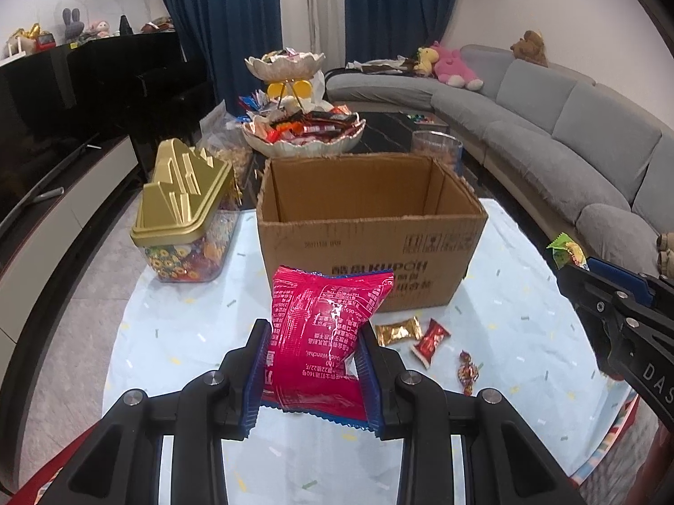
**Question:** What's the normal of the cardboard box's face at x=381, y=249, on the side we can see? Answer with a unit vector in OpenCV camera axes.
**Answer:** [0.10, 0.69, -0.72]

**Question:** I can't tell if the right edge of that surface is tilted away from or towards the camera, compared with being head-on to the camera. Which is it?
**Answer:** away

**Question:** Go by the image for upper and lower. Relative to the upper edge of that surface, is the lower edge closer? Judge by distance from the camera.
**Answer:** no

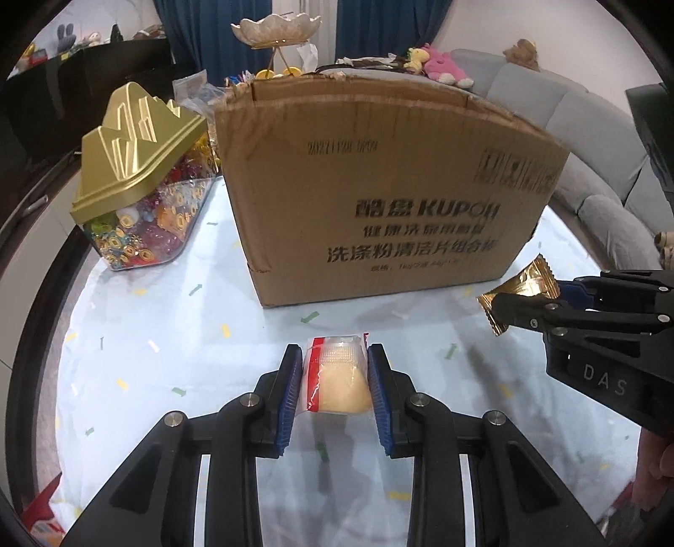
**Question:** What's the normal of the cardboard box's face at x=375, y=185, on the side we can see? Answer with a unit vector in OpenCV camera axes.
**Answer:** [0.15, 0.75, -0.64]

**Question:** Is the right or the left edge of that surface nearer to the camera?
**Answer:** left

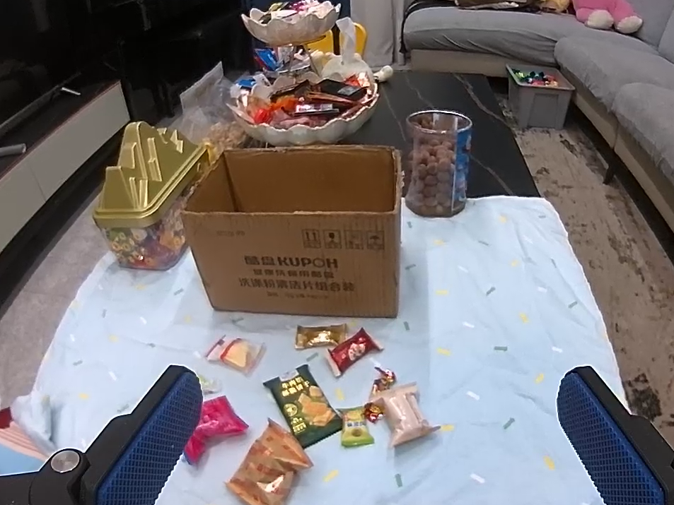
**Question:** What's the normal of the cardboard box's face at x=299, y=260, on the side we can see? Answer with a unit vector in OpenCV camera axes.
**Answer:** [-0.13, 0.65, -0.75]

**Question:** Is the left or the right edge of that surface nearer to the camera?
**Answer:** right

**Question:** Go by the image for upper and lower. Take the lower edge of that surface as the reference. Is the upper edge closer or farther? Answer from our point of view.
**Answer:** closer

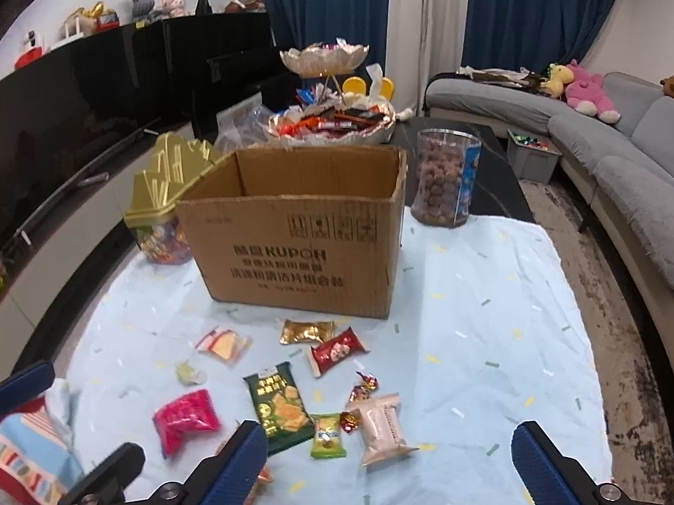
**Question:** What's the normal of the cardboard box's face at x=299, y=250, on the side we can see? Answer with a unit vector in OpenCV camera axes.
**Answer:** [-0.24, 0.61, -0.75]

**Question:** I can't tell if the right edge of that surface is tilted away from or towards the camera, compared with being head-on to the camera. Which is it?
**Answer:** towards

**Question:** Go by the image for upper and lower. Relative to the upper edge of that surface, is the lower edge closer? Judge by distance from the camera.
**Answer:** no

